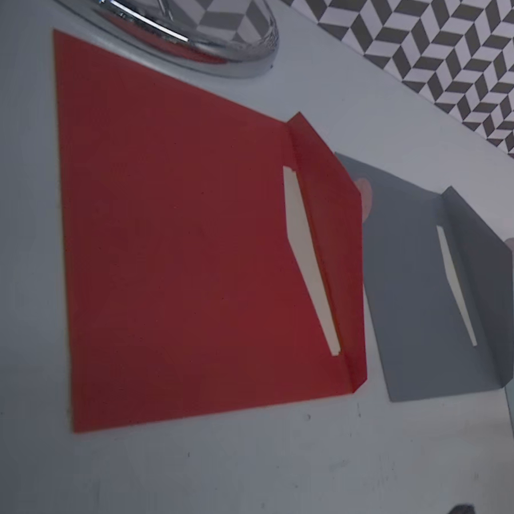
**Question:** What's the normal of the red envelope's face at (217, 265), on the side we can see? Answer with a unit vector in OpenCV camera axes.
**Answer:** x=0.34, y=-0.54, z=-0.77

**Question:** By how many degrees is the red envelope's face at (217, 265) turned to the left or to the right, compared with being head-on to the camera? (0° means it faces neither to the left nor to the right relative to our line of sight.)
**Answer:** right by 20 deg

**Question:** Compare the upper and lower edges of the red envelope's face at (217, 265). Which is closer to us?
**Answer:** lower

